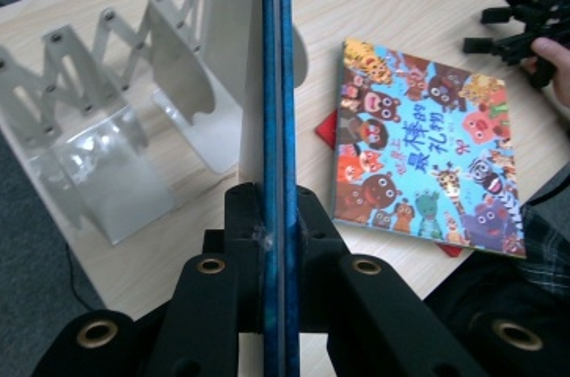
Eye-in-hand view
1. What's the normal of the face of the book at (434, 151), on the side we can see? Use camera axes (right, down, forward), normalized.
[0.30, -0.30, -0.91]
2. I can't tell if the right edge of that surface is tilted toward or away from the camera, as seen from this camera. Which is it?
away
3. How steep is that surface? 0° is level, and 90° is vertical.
2 deg
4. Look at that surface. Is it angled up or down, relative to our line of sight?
up
